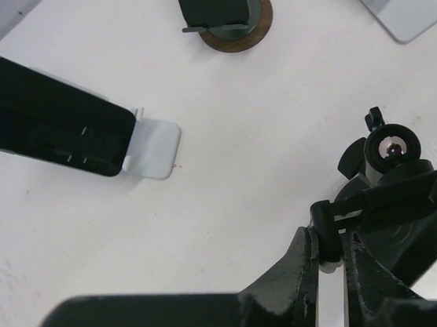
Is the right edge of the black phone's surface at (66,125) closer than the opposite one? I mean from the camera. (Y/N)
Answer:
N
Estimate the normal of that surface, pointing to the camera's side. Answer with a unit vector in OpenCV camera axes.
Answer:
[0.59, 0.01, -0.81]
